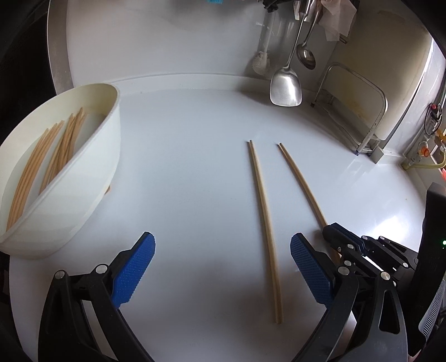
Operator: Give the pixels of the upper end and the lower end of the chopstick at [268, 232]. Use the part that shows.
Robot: [250, 140] and [279, 324]
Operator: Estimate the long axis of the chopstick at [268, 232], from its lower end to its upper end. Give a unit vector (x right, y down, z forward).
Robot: [-0.04, -0.78, 0.62]
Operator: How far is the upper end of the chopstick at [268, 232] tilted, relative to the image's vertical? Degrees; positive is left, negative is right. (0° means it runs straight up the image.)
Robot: 9
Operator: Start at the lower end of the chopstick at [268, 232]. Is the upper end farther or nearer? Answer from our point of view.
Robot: Farther.
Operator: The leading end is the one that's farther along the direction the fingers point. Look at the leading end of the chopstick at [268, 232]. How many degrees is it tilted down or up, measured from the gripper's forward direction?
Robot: 38° up.
